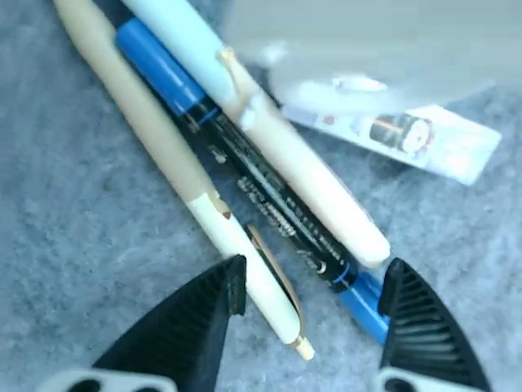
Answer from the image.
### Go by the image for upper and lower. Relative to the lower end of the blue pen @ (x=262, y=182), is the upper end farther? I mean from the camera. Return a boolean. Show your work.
Ends: upper (x=121, y=26); lower (x=395, y=331)
Axis, lower to upper (right, down, forward): [-0.65, -0.71, -0.28]
Result: False

